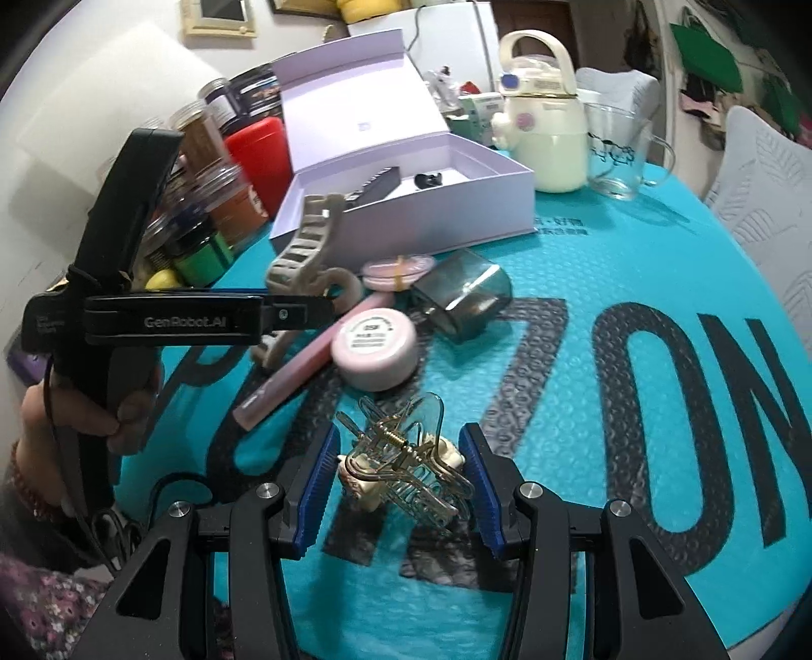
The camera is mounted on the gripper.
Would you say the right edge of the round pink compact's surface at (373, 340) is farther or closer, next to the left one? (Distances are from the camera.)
Closer
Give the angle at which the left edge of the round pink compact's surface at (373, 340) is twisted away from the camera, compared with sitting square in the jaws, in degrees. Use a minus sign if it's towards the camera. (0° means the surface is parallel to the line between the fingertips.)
12
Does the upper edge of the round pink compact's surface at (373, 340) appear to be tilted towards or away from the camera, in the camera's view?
Away from the camera
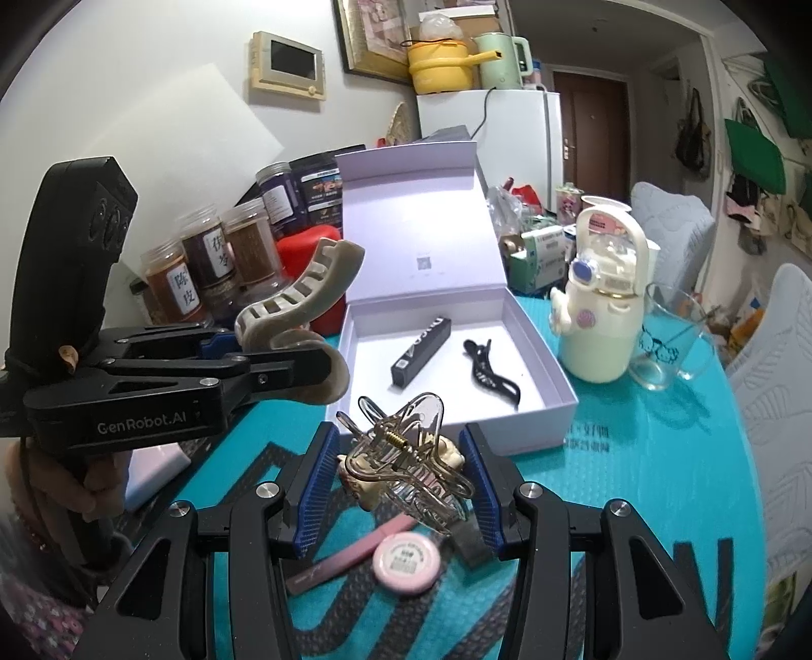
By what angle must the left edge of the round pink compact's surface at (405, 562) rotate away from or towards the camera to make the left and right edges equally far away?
Turn it towards the camera by 6 degrees
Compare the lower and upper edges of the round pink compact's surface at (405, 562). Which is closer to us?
The lower edge
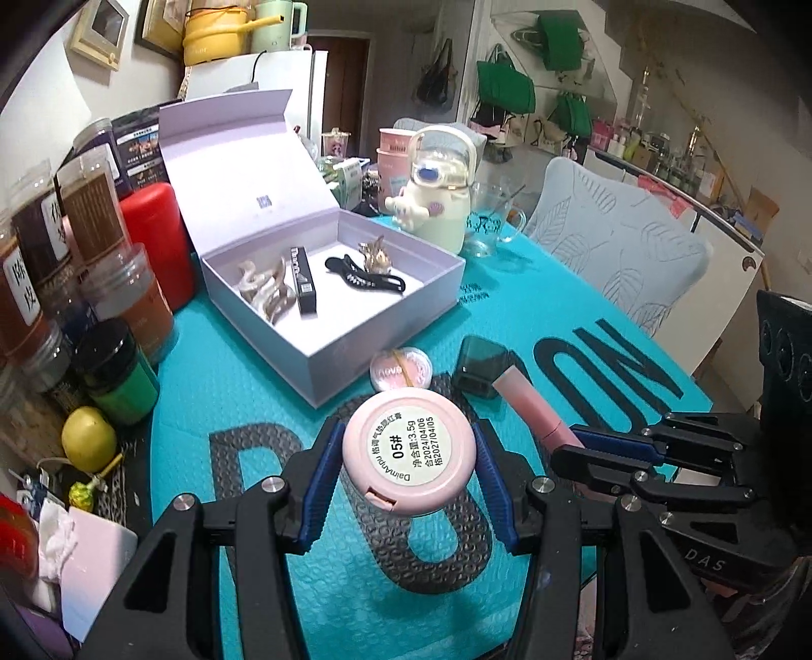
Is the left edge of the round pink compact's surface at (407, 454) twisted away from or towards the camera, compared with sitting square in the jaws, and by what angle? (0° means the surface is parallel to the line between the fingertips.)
Towards the camera by 3 degrees
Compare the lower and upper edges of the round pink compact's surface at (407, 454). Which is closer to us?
The lower edge
